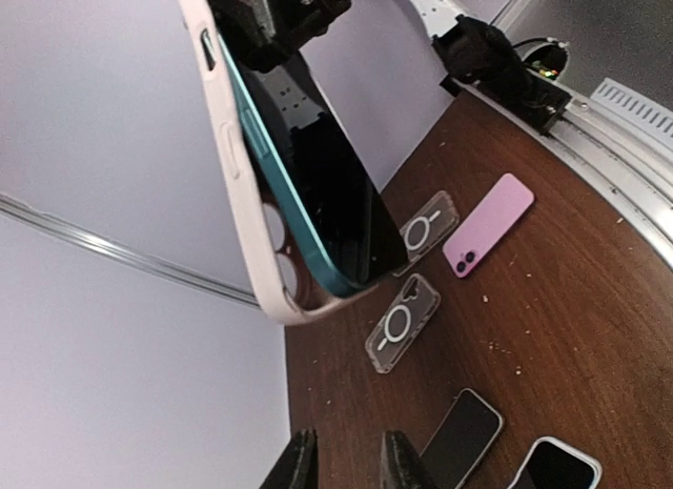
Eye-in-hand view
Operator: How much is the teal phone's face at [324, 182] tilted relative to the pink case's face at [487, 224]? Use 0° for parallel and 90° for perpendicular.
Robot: 75 degrees
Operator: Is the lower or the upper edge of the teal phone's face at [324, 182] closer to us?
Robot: the lower edge
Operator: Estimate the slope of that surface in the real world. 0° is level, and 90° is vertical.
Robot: 74 degrees
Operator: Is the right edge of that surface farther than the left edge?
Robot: yep
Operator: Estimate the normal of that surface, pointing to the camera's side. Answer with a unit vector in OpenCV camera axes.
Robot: [0.76, -0.49, -0.43]
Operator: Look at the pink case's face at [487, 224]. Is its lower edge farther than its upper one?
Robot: nope
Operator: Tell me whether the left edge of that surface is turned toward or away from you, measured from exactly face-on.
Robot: away from me
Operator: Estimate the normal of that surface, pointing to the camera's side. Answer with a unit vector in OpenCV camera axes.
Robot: [-0.82, -0.35, -0.45]
